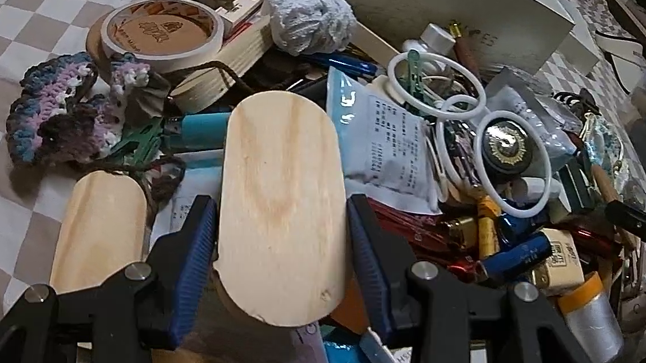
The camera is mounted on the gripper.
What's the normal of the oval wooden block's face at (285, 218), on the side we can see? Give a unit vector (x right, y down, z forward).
x=0.27, y=-0.45, z=-0.85
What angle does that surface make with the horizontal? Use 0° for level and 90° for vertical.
3°
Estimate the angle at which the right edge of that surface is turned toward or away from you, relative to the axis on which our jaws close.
away from me by 9°
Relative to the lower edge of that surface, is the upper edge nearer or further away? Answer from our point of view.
further away
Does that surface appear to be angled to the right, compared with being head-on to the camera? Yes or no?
yes
